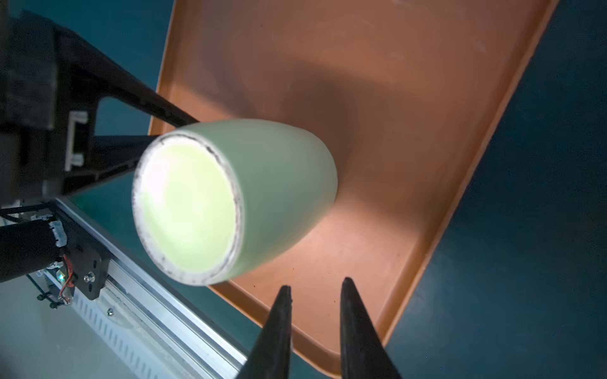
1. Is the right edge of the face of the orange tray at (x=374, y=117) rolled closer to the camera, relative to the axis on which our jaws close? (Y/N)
Y
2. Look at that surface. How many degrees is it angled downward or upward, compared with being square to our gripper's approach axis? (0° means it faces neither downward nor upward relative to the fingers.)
Up by 22°.
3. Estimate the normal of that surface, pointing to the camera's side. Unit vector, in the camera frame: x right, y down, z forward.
(-0.33, 0.13, -0.94)
